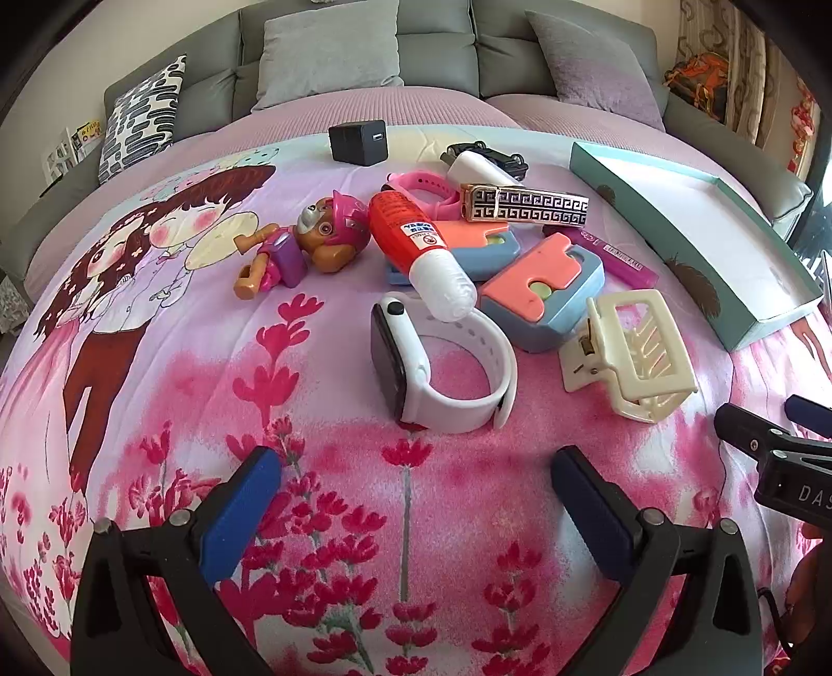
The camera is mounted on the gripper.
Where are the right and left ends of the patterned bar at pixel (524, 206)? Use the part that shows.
(588, 214) and (460, 203)

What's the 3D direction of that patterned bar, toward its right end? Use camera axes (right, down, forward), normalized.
[0.98, -0.11, 0.17]

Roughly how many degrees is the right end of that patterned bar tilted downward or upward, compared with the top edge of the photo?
5° down

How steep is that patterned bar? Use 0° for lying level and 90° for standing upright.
5°

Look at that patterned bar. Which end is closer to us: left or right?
Left

